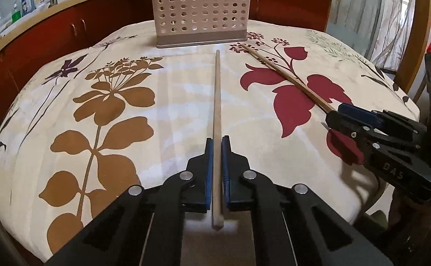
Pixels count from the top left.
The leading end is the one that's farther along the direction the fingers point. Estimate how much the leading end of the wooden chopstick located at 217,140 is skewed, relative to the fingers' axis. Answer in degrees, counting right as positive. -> 1
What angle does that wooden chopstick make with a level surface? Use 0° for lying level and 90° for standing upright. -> 0 deg.
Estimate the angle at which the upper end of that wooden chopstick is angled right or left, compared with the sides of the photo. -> 0 deg.
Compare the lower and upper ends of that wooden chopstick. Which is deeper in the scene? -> The upper end.
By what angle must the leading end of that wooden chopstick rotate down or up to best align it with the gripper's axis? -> Turn it 26 deg down.
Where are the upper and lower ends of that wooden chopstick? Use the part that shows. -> 217,50 and 217,229
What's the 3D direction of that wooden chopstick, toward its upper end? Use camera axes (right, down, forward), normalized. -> x=0.01, y=-0.79, z=0.61
